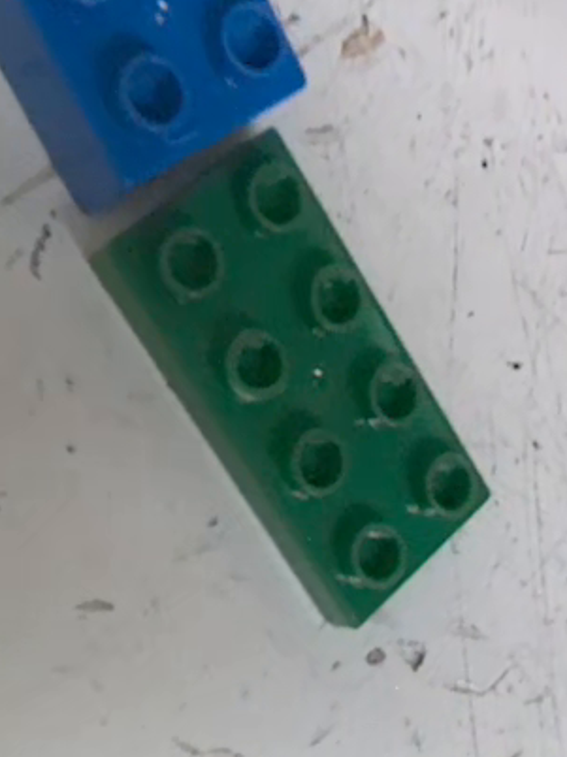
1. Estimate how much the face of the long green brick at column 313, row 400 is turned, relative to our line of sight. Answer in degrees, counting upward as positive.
4
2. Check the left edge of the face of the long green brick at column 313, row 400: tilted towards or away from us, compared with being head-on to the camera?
towards
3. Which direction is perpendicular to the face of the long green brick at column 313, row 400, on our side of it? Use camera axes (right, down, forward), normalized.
x=0.39, y=-0.07, z=-0.92
